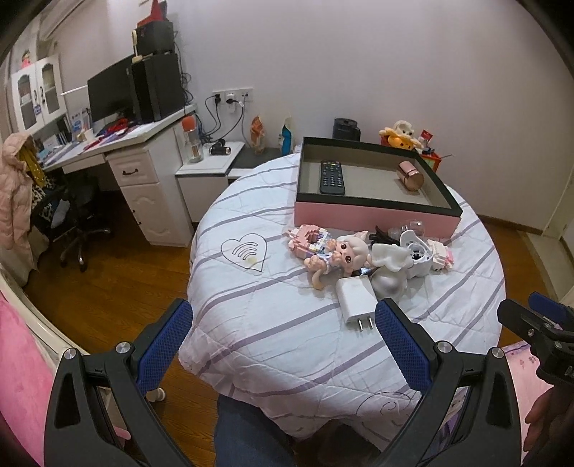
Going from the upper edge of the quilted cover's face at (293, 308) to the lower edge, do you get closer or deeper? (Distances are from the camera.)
closer
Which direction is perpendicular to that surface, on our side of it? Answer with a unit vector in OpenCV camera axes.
x=-0.02, y=-0.70, z=-0.71
